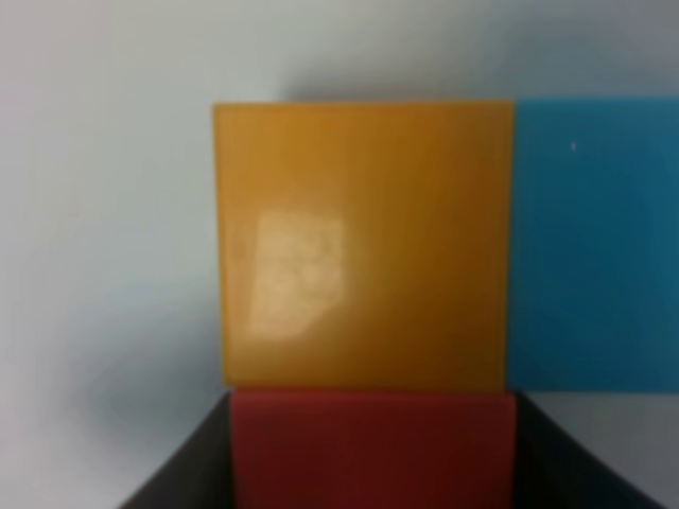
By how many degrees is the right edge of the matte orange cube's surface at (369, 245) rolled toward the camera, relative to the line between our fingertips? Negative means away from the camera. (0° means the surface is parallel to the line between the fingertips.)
4
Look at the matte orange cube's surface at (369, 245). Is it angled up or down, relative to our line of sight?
Down
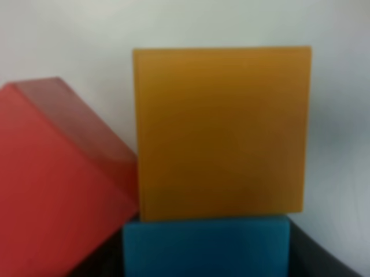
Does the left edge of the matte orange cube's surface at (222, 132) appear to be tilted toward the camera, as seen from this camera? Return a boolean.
True
